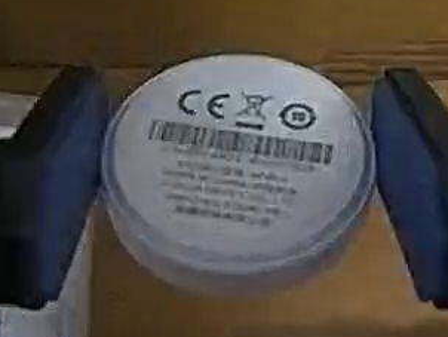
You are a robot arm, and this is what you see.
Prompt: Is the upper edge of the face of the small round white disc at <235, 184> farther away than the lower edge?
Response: Yep.

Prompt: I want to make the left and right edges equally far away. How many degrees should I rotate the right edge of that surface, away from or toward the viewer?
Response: Turn it 1° away from the viewer.

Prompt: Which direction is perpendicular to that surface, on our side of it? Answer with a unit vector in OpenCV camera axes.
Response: x=-0.02, y=-0.44, z=-0.90

